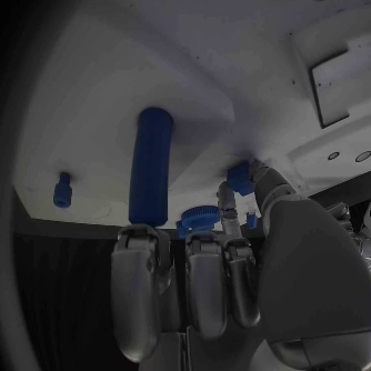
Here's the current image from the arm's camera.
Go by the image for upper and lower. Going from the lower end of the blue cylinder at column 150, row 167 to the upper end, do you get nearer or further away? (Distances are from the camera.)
Further away.

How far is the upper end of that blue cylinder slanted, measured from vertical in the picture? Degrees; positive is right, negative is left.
4

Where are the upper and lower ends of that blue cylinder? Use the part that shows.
column 157, row 108 and column 148, row 226

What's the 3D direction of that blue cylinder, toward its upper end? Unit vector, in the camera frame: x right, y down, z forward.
[-0.03, -0.92, 0.39]

